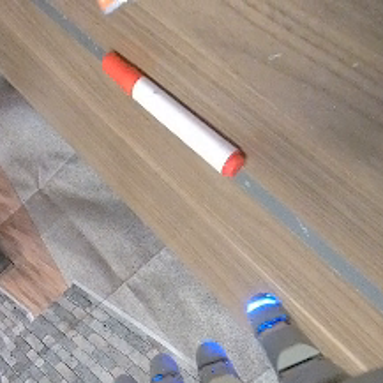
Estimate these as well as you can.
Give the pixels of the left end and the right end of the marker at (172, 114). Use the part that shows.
(104, 57) and (239, 170)
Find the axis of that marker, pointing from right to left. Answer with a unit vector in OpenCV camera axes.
(-0.70, -0.60, 0.39)
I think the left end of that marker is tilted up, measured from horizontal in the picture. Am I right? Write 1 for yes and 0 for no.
1
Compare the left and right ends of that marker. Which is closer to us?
the right end
